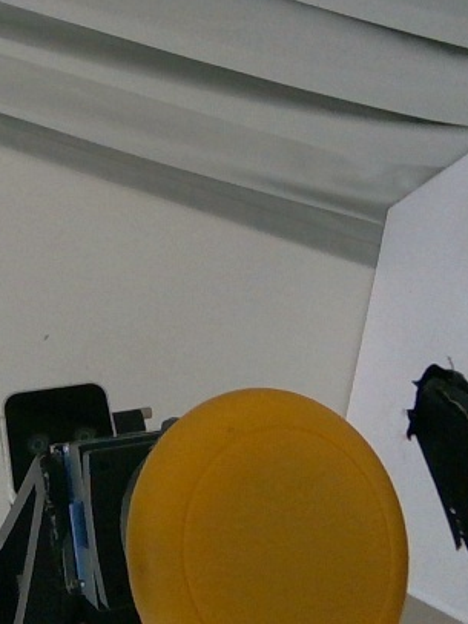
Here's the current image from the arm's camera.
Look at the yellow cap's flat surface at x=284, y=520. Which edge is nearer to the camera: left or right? Left.
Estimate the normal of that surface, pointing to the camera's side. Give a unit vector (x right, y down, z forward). (0.37, -0.16, -0.92)
